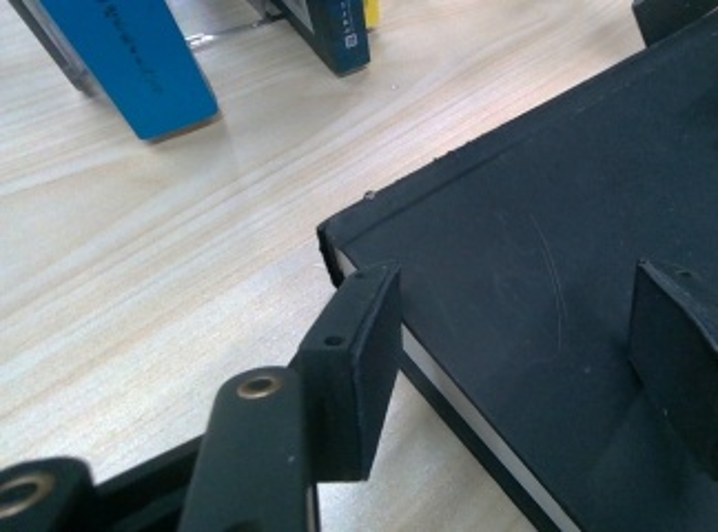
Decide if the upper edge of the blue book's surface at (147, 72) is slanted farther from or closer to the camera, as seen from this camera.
Closer

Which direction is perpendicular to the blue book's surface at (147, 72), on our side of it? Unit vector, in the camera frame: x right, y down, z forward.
x=0.45, y=0.72, z=-0.53

